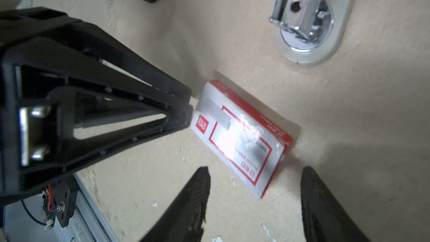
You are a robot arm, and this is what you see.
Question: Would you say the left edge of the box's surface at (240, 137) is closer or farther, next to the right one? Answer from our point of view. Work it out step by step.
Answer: Normal (right, down, forward): [-0.67, 0.17, -0.73]
Result: farther

